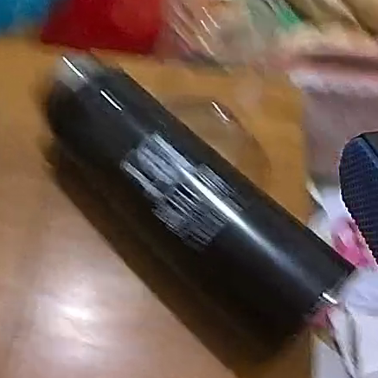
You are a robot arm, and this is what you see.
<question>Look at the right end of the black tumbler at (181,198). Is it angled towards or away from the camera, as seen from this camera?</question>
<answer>towards</answer>
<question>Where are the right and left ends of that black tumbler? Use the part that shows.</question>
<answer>(315,320) and (51,68)</answer>
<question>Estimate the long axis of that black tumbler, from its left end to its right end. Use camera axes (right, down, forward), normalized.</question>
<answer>x=0.68, y=0.65, z=-0.35</answer>
